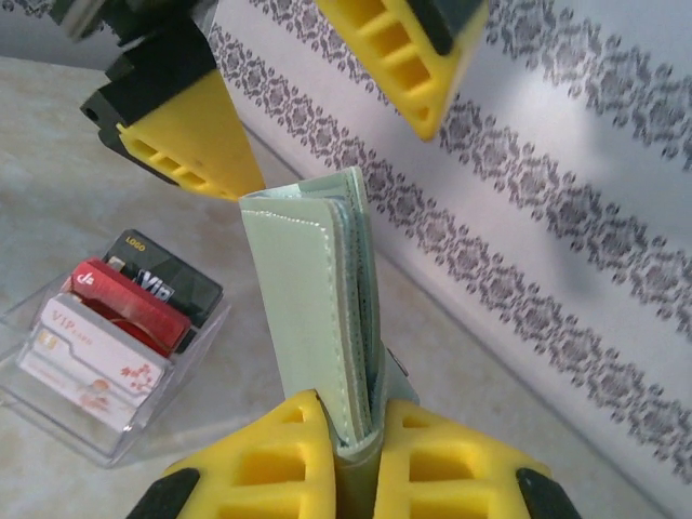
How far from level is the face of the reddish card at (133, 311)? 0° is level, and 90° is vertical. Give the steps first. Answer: Normal (right, down, forward): x=0.11, y=-0.21, z=-0.97
Up: x=0.46, y=-0.72, z=-0.51
Result: 46°
